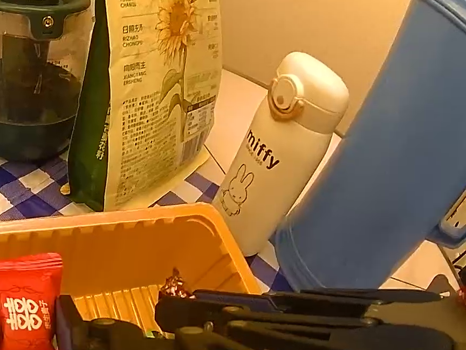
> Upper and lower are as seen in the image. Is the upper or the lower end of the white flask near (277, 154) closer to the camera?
upper
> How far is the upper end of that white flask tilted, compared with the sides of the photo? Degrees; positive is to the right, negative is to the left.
28
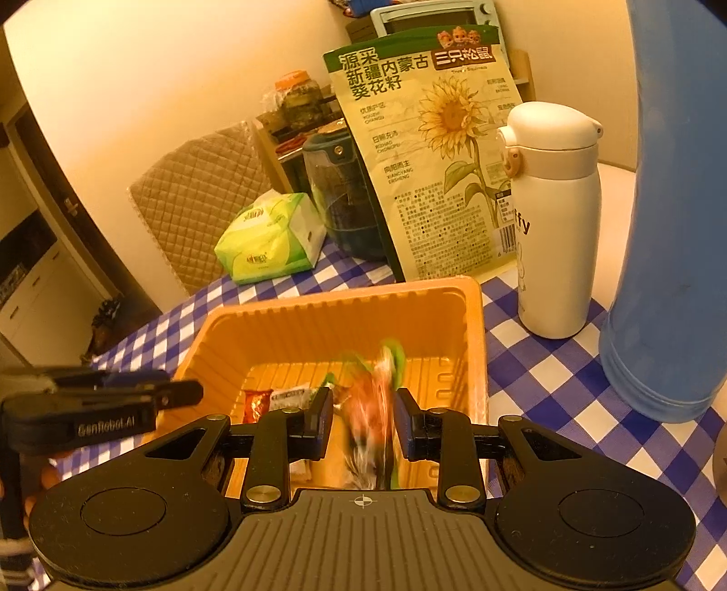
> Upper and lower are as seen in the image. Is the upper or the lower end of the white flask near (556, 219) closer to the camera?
upper
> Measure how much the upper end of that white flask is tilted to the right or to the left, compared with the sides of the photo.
left by 1 degree
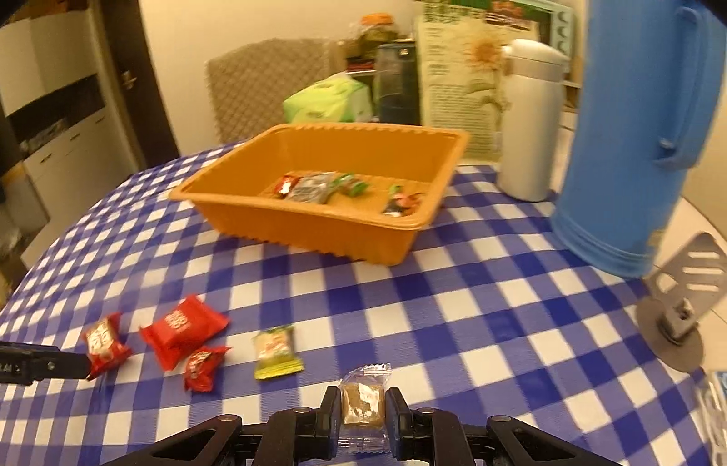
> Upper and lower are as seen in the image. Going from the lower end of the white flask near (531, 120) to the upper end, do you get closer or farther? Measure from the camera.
closer
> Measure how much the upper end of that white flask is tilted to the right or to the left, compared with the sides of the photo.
right by 6 degrees
